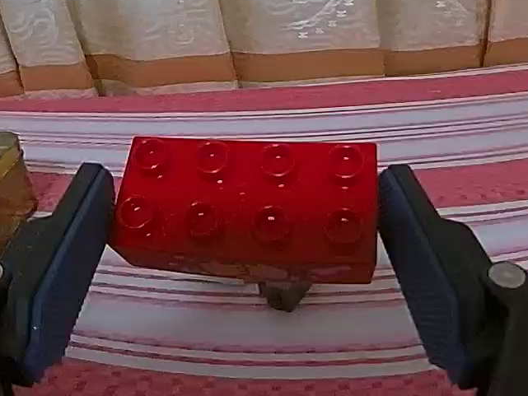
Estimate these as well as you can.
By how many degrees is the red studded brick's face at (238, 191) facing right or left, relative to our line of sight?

4 degrees left

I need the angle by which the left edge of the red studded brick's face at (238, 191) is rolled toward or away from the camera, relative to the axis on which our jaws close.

4 degrees away from the camera

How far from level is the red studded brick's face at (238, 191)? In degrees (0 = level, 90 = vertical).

35 degrees

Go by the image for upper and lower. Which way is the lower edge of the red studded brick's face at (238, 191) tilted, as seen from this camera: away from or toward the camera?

Toward the camera

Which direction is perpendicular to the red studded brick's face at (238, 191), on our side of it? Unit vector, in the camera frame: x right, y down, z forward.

x=-0.02, y=-0.36, z=-0.93

